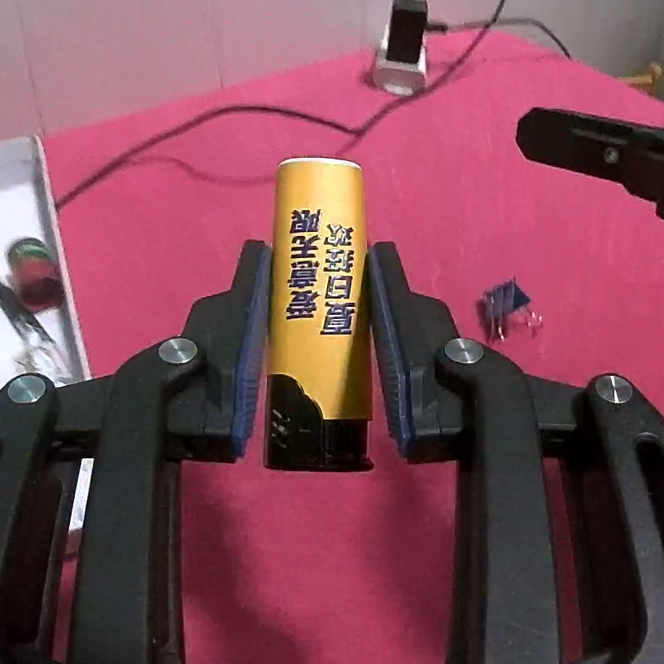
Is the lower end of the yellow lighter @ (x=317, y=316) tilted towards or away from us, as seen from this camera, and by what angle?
Towards us by 11°
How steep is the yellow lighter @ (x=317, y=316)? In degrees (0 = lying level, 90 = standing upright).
27°
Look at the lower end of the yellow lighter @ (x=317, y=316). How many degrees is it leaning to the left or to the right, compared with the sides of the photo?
To the left by 1°
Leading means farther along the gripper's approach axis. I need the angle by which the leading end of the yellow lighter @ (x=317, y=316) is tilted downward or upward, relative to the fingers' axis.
Upward by 44°
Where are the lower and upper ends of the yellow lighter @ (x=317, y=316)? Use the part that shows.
(x=314, y=472) and (x=320, y=158)
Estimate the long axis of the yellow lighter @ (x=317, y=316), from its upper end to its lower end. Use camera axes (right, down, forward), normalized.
[-0.01, 0.99, -0.15]
